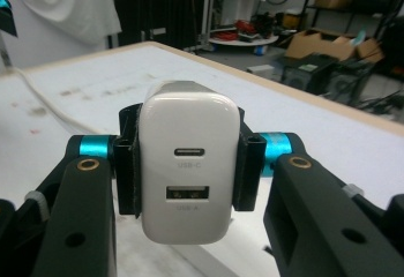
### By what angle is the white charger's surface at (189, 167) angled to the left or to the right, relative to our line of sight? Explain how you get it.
Normal (right, down, forward): [0.15, 0.27, -0.95]
Result: Right by 7°

